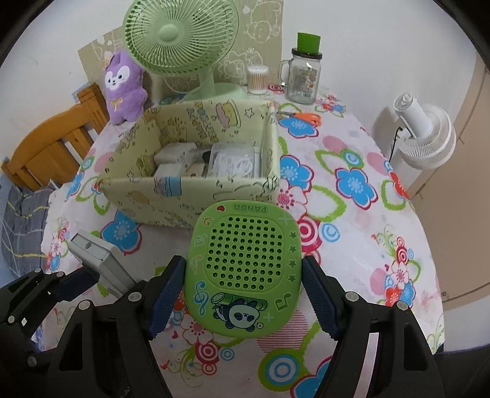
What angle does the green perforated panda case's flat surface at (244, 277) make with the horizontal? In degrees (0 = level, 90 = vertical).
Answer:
4 degrees
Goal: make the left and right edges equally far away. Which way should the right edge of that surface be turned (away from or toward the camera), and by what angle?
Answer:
0 degrees
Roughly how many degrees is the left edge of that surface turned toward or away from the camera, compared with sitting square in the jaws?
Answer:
0 degrees
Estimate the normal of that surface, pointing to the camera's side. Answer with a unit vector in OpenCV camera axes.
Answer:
x=0.01, y=-0.51, z=-0.86
